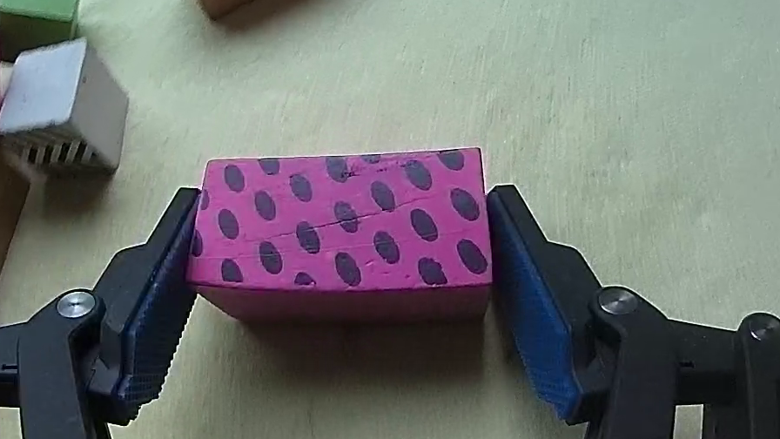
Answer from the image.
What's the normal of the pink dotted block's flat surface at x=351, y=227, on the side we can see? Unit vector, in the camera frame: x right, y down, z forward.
[-0.07, -0.35, -0.94]
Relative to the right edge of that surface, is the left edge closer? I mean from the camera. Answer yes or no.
No.
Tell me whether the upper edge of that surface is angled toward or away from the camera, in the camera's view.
Away.
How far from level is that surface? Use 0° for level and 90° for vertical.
3°.
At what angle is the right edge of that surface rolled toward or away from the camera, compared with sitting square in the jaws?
Toward by 8°.
